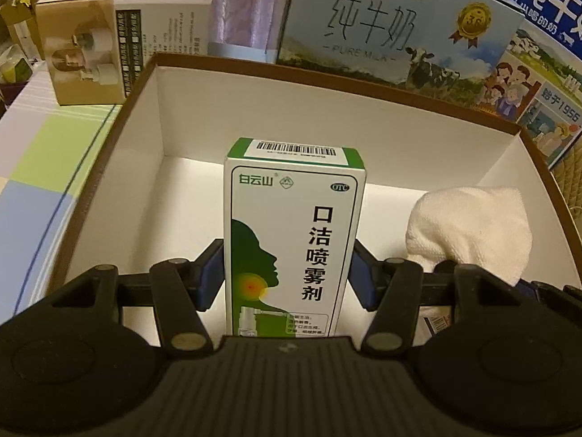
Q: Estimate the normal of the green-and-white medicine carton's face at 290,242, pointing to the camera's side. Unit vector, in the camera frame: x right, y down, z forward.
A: [-0.01, 0.39, -0.92]
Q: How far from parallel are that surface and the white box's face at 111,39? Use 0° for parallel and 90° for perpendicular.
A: 39°
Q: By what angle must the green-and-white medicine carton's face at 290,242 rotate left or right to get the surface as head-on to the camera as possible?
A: turn it 1° right
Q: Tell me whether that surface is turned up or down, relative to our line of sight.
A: down
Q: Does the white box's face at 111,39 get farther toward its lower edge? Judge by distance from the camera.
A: yep
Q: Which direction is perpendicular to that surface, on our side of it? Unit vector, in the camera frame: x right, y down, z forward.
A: [0.16, 0.86, -0.48]
